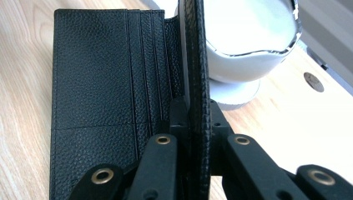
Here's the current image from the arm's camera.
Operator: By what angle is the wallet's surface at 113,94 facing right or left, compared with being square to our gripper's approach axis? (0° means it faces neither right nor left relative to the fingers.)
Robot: 8 degrees right.
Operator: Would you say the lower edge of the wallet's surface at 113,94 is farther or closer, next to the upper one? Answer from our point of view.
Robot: Closer.
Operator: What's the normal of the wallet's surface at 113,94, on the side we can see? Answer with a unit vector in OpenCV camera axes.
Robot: (0.13, -0.23, -0.97)
